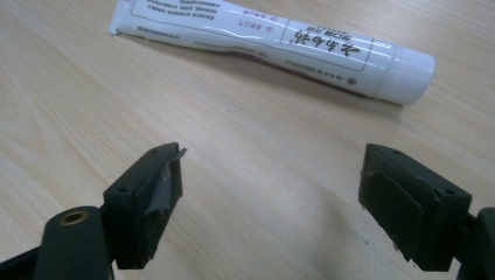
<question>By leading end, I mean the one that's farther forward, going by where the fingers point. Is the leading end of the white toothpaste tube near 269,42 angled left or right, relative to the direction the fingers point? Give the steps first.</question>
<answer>Ends: left 109,7; right 430,78
Axis, right to left (right, down, forward): x=-0.92, y=-0.30, z=0.24
Fingers: x=-0.01, y=-0.31, z=0.95
Result: left</answer>
